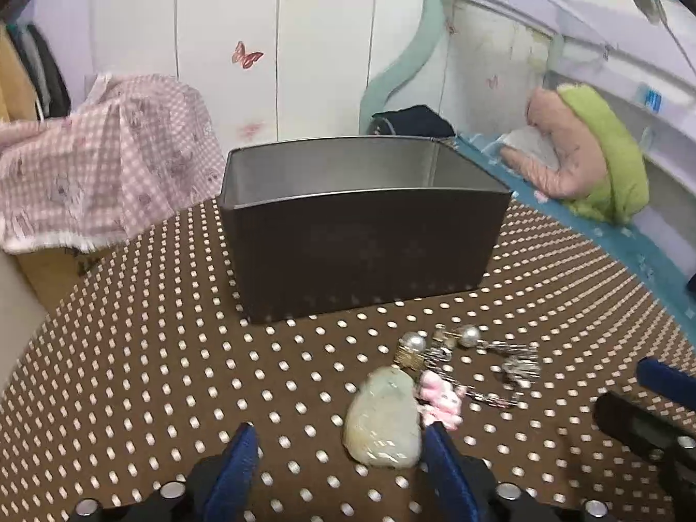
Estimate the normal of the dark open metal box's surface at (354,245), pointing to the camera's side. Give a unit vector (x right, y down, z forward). [0.26, 0.59, -0.77]
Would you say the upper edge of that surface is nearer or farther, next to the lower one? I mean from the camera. nearer
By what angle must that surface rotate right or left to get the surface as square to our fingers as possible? turn it left by 18°
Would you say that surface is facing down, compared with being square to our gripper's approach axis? yes
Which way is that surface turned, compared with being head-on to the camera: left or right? right
